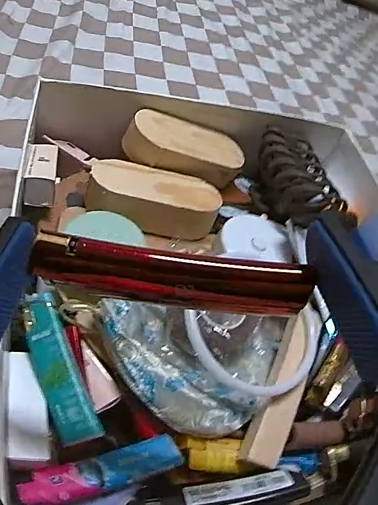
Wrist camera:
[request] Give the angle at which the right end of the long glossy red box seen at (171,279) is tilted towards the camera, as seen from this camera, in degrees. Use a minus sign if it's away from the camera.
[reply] -4
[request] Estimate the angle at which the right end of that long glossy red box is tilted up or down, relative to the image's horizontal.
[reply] Down by 8°
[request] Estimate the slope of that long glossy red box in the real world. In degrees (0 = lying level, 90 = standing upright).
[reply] 12°
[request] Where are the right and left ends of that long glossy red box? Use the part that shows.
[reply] (313,293) and (32,253)
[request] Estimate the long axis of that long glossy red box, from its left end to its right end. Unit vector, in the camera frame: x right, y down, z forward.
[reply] (0.99, 0.14, 0.09)
